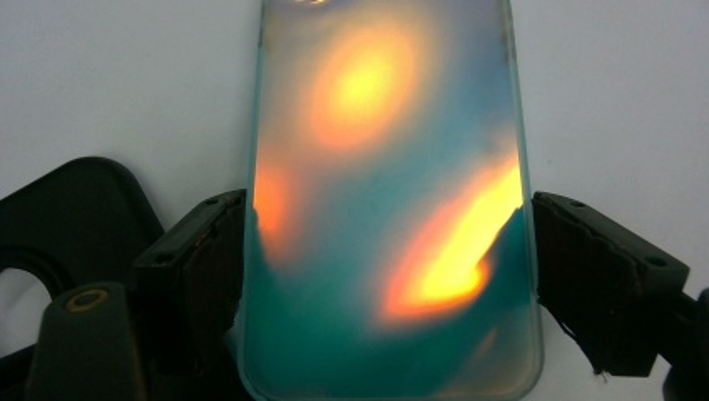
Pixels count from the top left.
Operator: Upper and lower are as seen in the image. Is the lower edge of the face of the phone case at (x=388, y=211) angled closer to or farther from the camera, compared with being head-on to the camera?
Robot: Closer
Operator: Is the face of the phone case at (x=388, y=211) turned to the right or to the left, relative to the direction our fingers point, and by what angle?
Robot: 2 degrees left
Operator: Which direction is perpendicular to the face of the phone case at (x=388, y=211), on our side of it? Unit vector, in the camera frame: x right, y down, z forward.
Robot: x=-0.04, y=-0.21, z=-0.98
